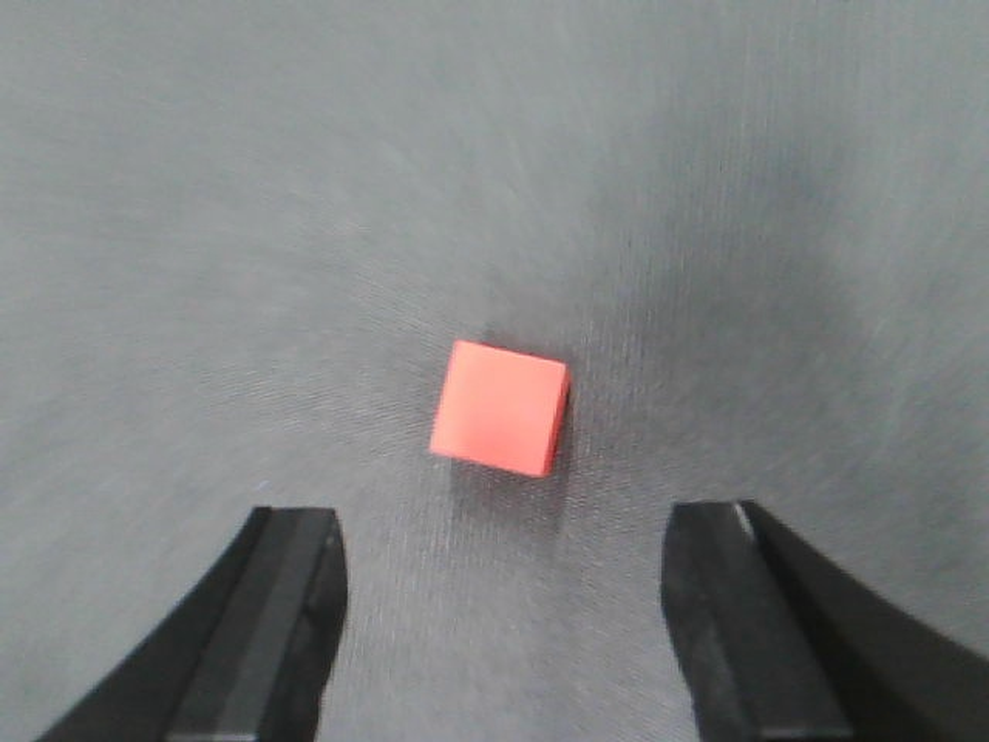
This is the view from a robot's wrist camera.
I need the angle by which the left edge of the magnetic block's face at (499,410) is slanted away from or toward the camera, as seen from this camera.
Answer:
9 deg away.
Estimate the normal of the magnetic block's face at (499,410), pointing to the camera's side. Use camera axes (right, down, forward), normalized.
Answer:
x=-0.16, y=-0.15, z=-0.98
